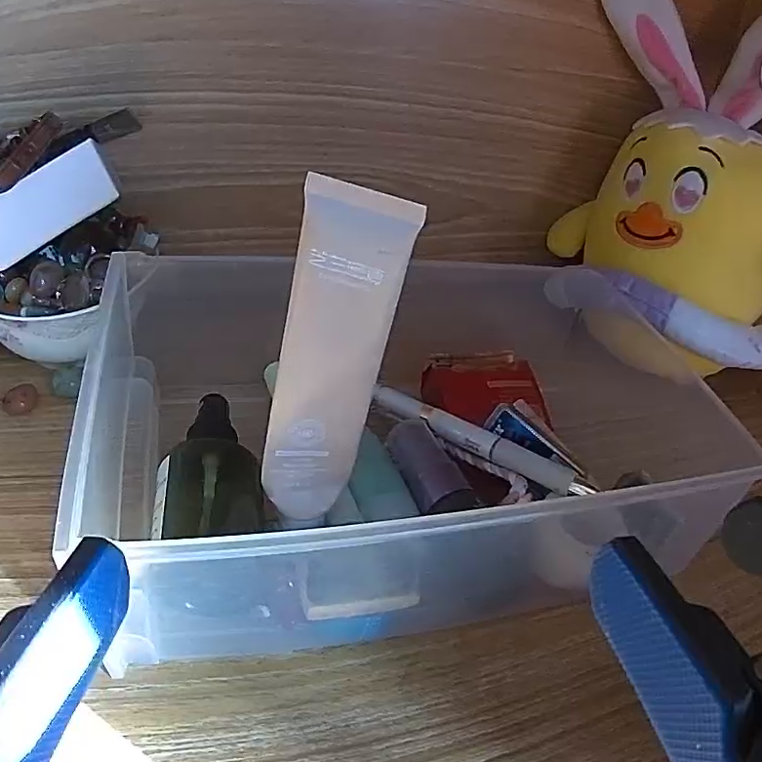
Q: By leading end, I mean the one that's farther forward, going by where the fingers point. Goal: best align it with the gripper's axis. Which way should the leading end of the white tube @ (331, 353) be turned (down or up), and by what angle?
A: turn it up by 70 degrees
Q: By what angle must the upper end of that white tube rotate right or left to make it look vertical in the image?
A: turn it left by 12 degrees
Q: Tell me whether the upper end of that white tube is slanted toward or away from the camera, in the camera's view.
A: toward the camera
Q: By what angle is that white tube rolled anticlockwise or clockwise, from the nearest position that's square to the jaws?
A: clockwise by 12 degrees
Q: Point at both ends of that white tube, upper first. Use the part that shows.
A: (368, 185) and (296, 522)
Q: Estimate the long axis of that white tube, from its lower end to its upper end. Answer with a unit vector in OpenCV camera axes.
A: [0.22, -0.79, -0.57]
